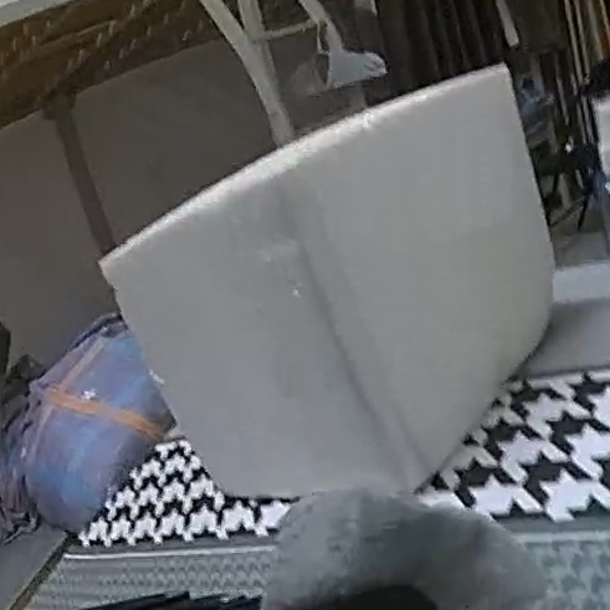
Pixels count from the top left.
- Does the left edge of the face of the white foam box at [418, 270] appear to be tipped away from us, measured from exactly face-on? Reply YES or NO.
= NO
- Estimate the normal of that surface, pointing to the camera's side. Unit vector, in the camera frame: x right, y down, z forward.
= [0.65, -0.11, -0.75]
